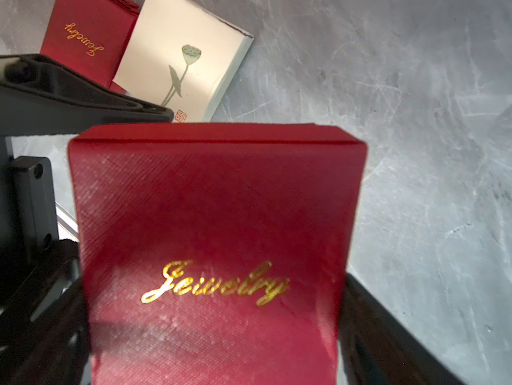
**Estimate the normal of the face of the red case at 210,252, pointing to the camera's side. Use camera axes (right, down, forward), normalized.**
(0.13, 0.40, -0.91)

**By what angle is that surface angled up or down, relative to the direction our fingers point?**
15° up

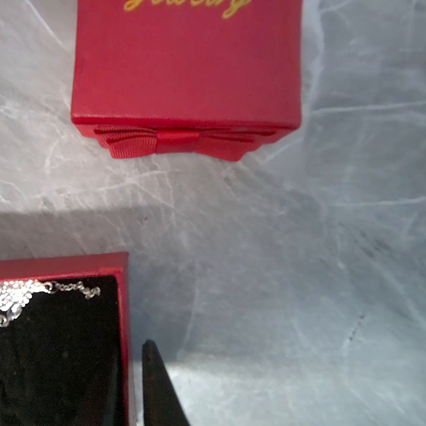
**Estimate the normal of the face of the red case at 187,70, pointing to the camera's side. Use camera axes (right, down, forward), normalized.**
(0.26, 0.03, -0.97)

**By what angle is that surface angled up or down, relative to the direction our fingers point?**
25° up

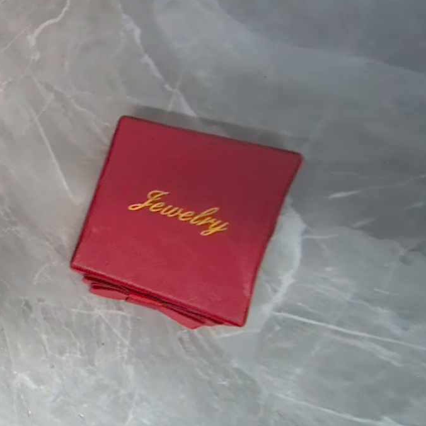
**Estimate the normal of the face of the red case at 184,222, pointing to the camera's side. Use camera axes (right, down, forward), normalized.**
(0.25, -0.15, -0.96)

